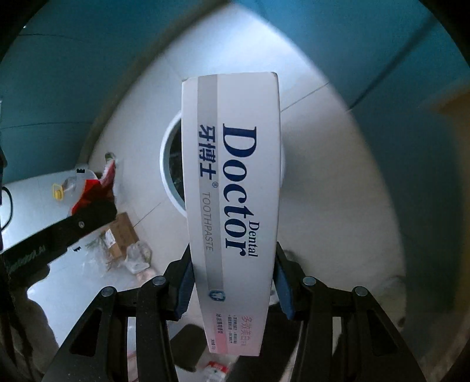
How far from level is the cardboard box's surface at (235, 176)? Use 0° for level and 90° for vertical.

13 deg

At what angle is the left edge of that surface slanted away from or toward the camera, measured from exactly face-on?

7 deg away

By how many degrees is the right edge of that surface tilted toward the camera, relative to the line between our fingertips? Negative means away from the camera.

8

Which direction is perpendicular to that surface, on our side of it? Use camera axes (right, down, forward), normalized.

x=-0.13, y=0.15, z=-0.98

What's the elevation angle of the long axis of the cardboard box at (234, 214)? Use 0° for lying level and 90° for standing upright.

2 deg

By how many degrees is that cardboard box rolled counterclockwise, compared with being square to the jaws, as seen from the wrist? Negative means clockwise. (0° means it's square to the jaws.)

2

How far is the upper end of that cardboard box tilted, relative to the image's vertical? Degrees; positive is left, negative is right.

1

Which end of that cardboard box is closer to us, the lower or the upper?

upper

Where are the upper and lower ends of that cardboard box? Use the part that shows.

(231, 71) and (238, 356)

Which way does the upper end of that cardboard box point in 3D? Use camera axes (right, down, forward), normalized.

x=-0.02, y=-0.99, z=-0.17

